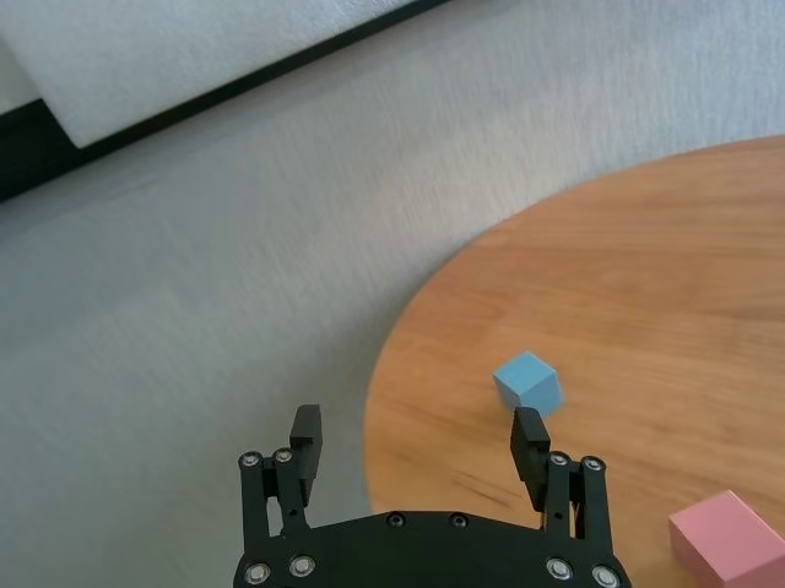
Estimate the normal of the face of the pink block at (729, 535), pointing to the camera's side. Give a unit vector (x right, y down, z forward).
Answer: x=-0.34, y=-0.81, z=-0.48
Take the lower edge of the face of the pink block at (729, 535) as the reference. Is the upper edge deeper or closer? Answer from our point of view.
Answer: Deeper.
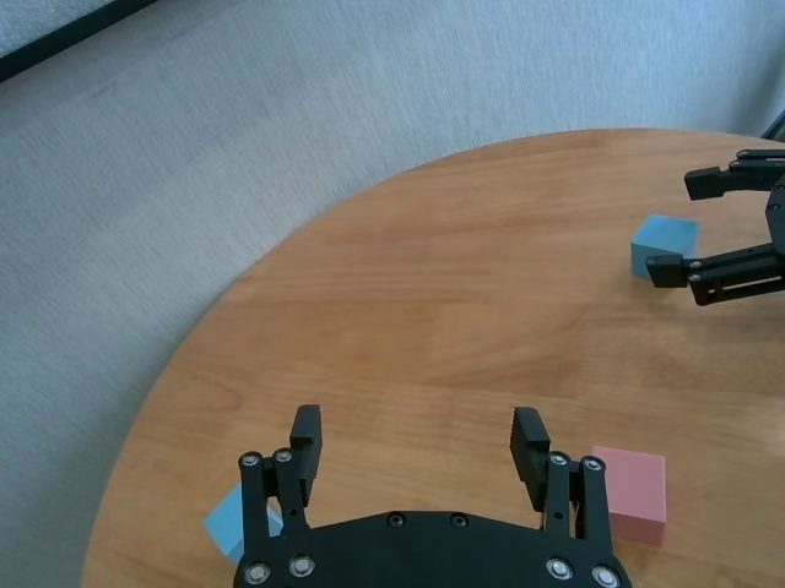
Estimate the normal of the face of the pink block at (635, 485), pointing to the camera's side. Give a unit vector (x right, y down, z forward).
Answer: x=-0.34, y=-0.68, z=-0.65
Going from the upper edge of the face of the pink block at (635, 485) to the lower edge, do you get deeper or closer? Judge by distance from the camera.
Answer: Closer.
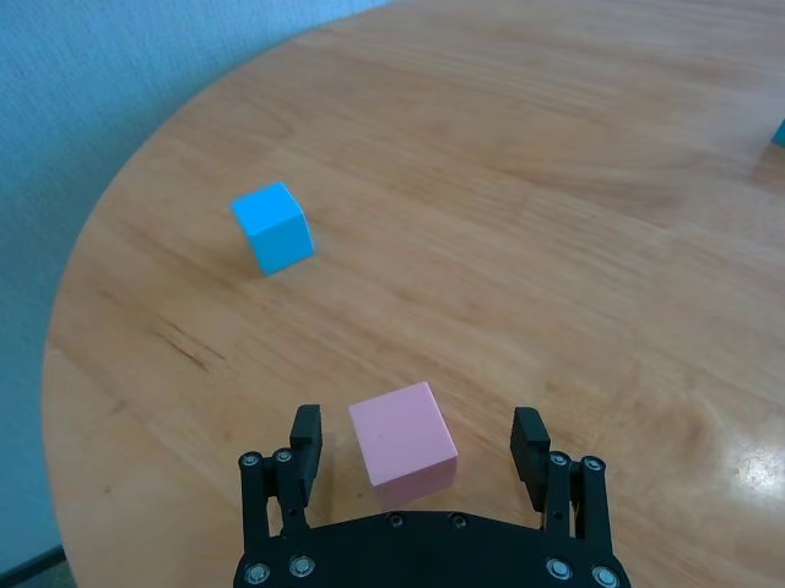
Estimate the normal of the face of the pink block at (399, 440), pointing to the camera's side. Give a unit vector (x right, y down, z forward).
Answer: x=-0.07, y=-0.62, z=-0.78
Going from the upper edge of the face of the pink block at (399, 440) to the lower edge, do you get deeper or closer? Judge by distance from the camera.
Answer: Closer.
